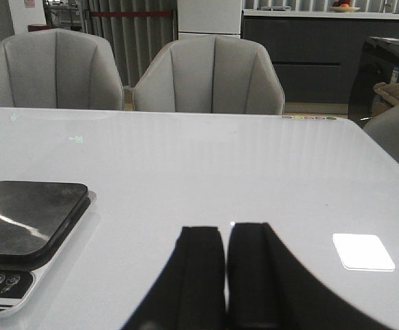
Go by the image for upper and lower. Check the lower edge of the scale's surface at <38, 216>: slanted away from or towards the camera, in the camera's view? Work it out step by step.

Normal (right, down, forward): [0.00, -0.90, -0.44]
Result: Towards the camera

